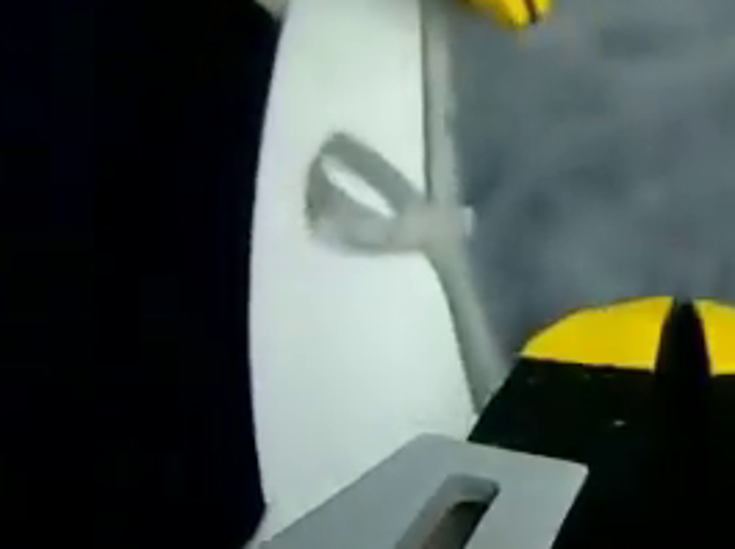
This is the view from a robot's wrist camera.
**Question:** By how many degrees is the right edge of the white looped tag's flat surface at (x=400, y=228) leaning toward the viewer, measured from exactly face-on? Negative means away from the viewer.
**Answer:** 15

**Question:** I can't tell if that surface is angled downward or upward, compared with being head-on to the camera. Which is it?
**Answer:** upward

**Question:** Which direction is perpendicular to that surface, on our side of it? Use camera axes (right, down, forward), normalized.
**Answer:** (-0.28, -0.39, -0.88)

